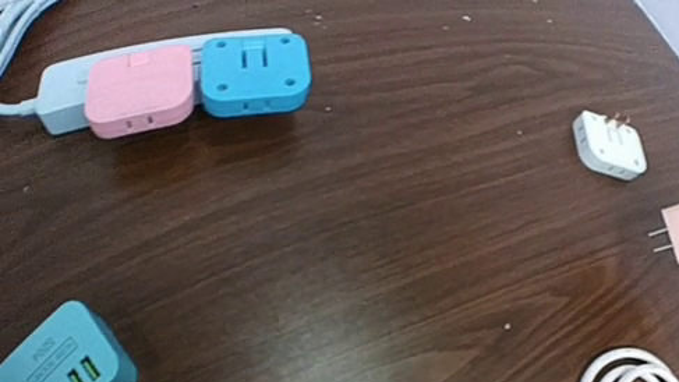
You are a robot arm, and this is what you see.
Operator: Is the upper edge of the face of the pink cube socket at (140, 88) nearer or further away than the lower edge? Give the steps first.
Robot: Normal (right, down, forward): (0.16, -0.48, -0.86)
Result: further away
